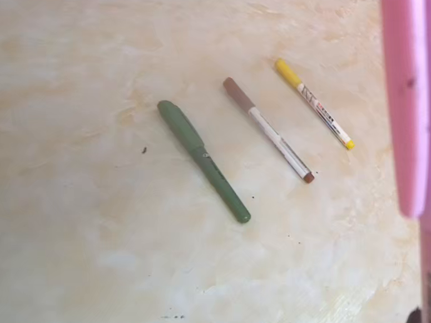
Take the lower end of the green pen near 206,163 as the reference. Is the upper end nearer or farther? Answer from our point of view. farther
